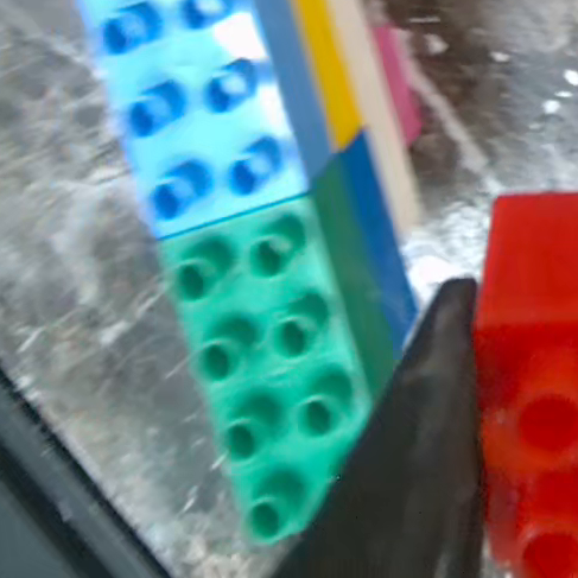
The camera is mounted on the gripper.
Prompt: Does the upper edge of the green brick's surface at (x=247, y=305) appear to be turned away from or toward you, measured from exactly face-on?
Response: Toward me.

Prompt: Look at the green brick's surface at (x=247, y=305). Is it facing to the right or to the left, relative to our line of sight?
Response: To the left.

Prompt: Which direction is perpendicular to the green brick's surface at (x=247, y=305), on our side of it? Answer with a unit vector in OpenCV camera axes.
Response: [-0.28, 0.45, -0.85]

